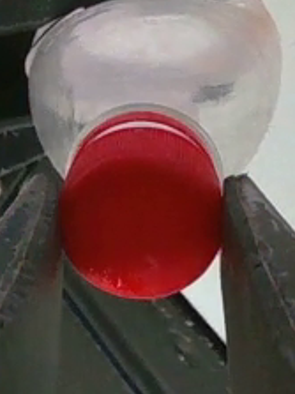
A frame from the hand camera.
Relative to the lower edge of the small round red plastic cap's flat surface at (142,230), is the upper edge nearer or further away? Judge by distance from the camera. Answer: nearer
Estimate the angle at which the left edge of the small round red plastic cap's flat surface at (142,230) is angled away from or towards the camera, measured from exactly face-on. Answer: 1 deg towards the camera
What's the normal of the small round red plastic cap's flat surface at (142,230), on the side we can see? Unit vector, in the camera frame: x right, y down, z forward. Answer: x=0.02, y=0.42, z=-0.91
